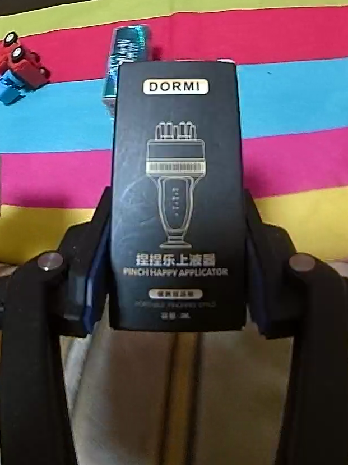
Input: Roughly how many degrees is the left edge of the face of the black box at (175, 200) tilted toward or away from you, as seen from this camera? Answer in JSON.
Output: {"direction": "away", "degrees": 3}
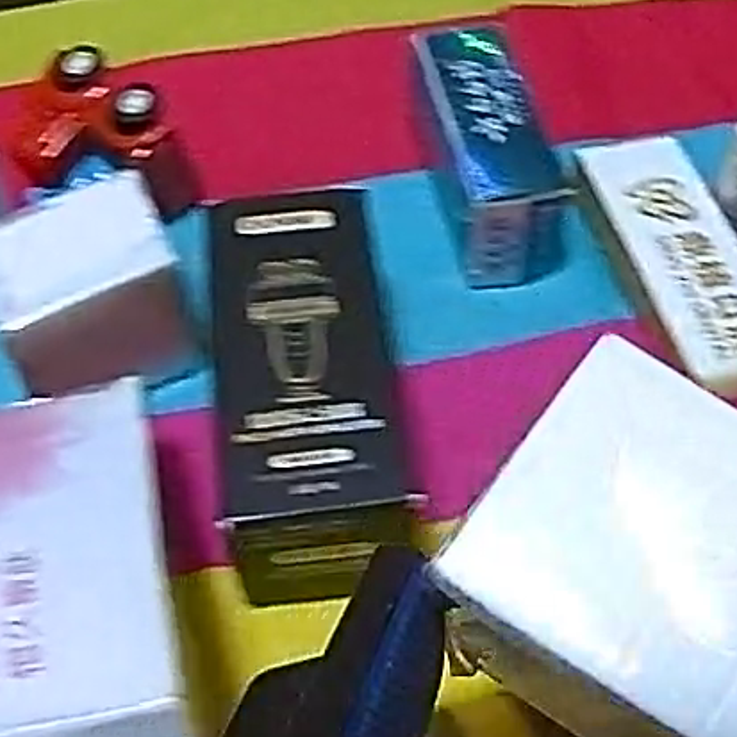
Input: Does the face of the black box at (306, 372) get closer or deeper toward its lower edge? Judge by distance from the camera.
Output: Closer.
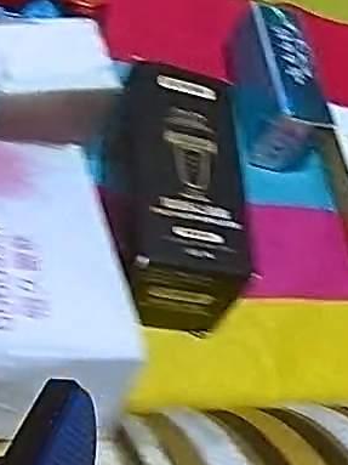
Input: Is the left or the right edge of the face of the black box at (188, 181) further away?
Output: Right.
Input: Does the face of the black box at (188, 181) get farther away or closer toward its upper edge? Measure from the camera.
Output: Farther away.
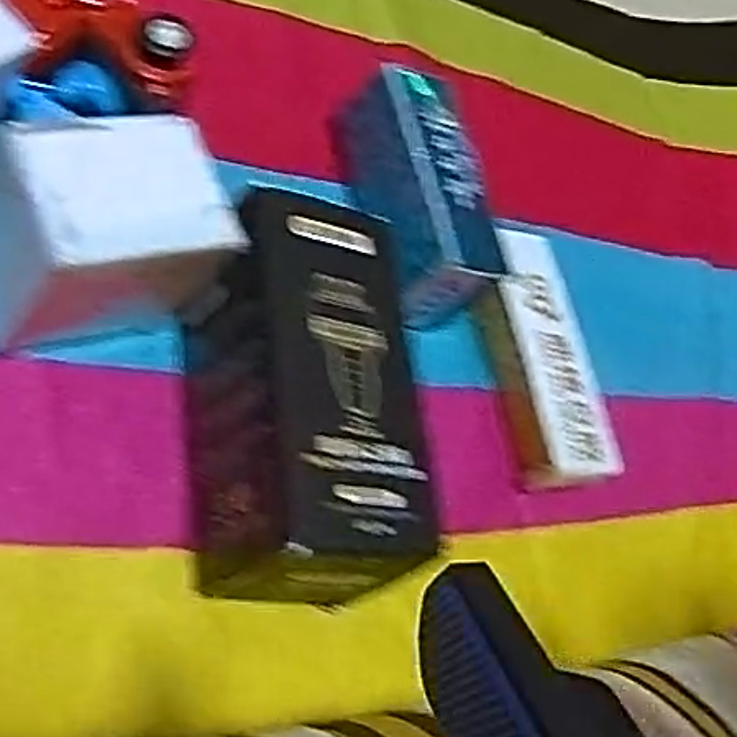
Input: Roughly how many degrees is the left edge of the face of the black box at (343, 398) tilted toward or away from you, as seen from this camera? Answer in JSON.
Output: {"direction": "toward", "degrees": 39}
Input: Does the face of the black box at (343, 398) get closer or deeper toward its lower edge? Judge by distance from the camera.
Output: Closer.
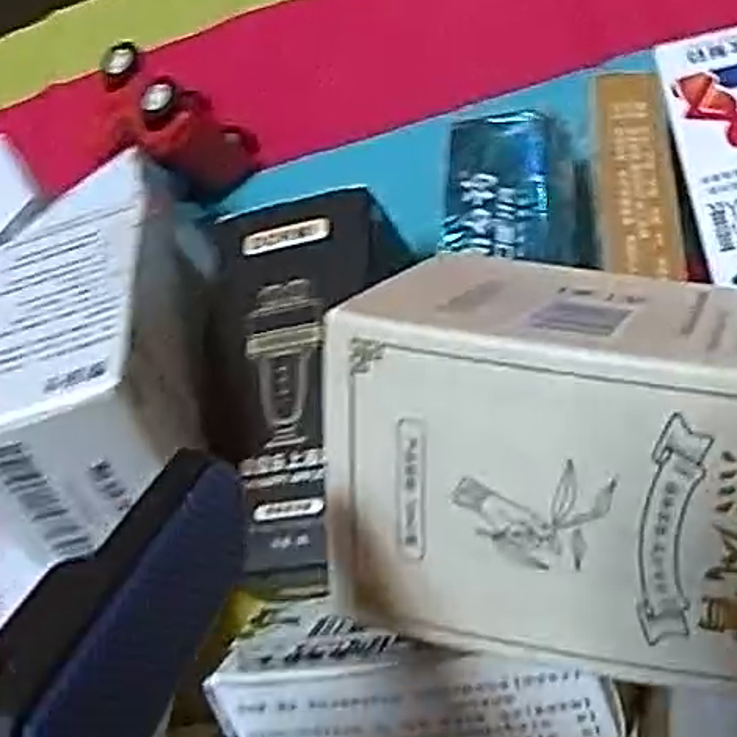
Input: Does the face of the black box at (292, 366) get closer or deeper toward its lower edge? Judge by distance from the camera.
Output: Closer.
